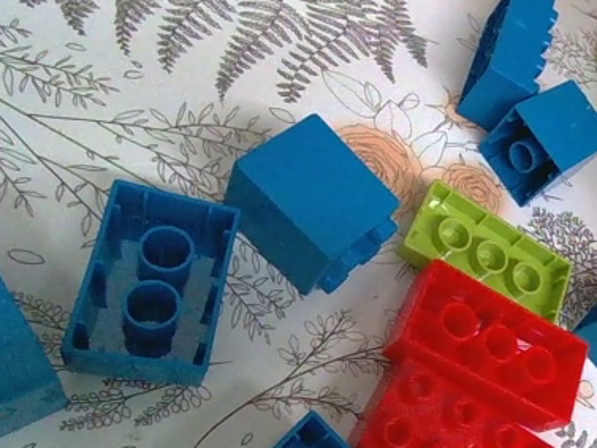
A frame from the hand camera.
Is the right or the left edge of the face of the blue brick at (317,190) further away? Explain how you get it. Normal (right, down, forward): (0.22, -0.42, -0.88)
Result: The right edge.
